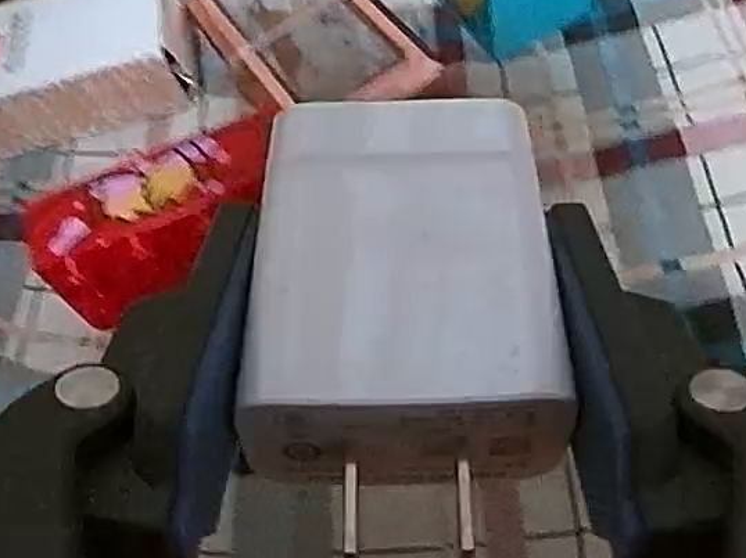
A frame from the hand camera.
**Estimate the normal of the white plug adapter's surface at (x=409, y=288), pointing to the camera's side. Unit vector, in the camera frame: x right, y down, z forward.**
[-0.02, -0.59, -0.80]

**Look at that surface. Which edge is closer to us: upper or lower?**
lower

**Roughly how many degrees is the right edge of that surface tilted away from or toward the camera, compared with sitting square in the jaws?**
0 degrees

